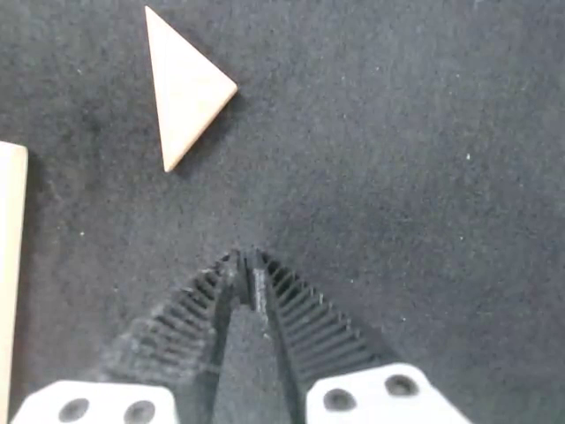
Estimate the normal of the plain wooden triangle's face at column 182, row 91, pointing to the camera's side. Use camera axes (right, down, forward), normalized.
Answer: x=0.03, y=0.19, z=-0.98
